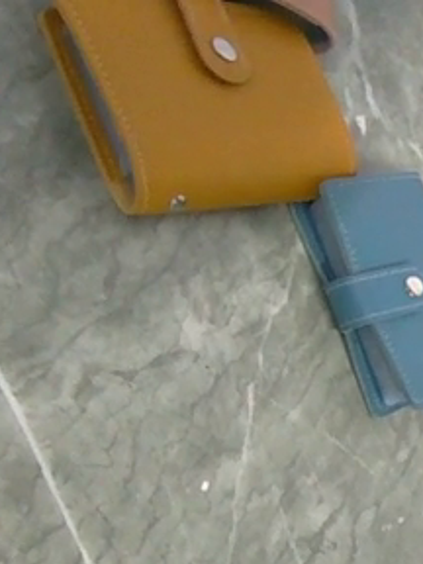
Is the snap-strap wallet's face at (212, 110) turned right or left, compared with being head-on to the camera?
Right
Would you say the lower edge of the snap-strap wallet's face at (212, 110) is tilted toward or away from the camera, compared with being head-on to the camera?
Toward
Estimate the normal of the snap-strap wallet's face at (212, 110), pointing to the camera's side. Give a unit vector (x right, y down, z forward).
[0.51, -0.31, -0.80]
